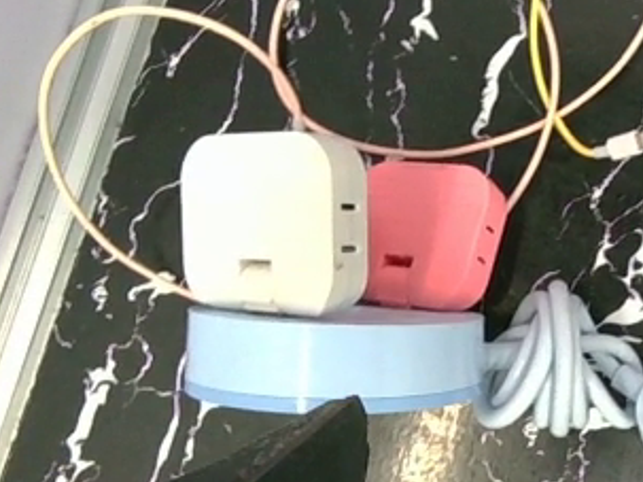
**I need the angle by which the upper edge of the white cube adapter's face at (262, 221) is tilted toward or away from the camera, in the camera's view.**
4 deg toward the camera.

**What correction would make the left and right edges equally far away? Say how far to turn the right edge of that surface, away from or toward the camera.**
Turn it 43 deg away from the camera.

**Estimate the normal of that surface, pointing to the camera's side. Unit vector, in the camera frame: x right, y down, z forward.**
[-0.64, 0.07, -0.77]

